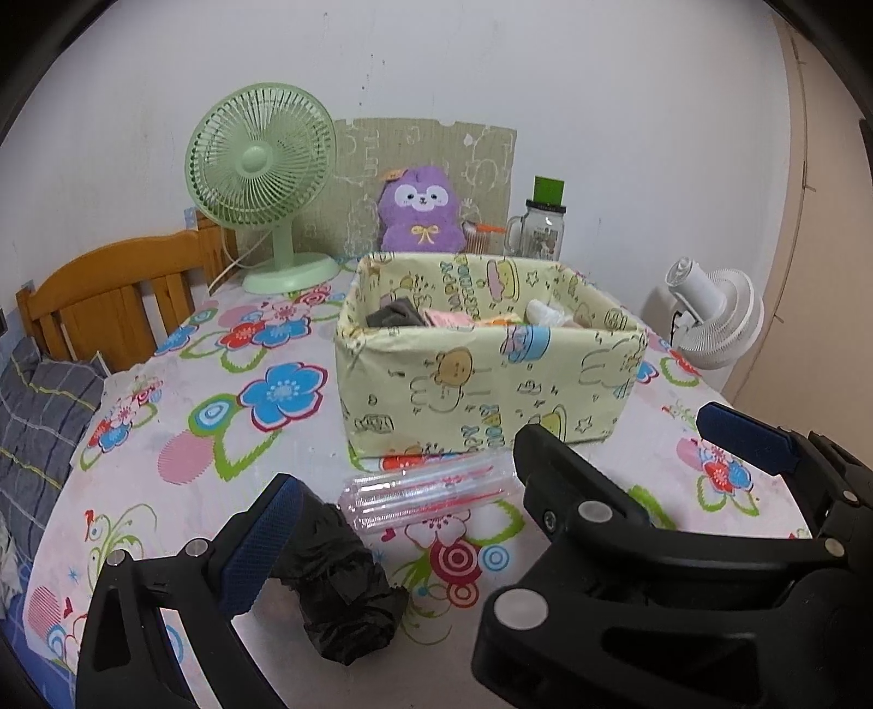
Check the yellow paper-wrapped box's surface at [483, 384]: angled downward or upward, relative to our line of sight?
downward
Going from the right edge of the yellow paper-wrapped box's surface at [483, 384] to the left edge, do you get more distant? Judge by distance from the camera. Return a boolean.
false
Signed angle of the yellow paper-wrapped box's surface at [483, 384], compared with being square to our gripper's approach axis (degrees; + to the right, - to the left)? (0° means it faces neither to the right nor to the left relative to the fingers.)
9
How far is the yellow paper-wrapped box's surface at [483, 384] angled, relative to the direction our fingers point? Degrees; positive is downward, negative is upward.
23
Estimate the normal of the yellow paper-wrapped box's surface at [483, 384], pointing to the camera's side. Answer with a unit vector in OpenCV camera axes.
[0.14, 0.54, -0.83]
